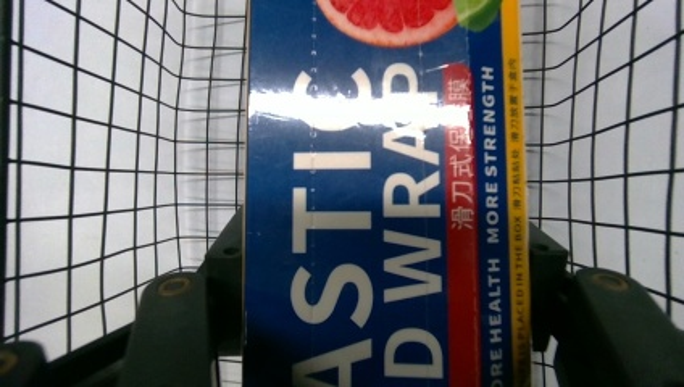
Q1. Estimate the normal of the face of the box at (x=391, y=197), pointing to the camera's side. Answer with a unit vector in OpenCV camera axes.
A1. (-0.01, -0.07, -1.00)

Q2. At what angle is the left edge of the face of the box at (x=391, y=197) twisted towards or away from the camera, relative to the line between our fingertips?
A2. away by 1°

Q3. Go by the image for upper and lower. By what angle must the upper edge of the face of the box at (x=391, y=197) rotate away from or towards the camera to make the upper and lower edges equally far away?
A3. turn it towards the camera by 4°

